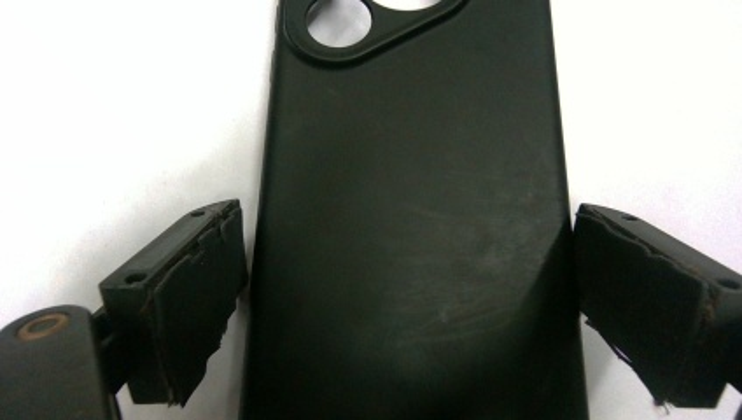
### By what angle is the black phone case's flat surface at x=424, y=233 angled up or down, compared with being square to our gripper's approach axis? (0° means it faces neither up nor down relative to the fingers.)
29° up

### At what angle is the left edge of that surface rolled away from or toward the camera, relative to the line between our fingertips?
1° away from the camera

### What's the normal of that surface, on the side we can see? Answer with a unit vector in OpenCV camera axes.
(-0.03, -0.20, -0.98)

